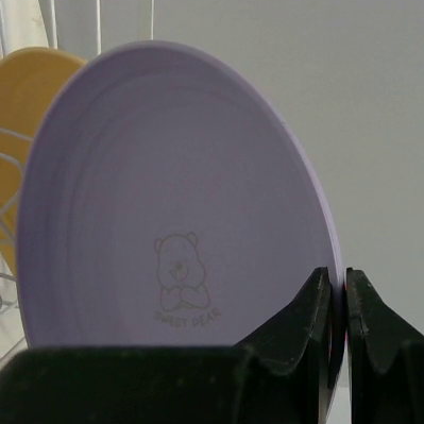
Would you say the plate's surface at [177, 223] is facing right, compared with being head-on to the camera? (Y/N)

N

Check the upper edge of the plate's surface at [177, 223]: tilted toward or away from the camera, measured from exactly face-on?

Toward

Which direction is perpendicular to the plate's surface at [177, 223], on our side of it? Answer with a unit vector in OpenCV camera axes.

x=-0.58, y=0.10, z=-0.81

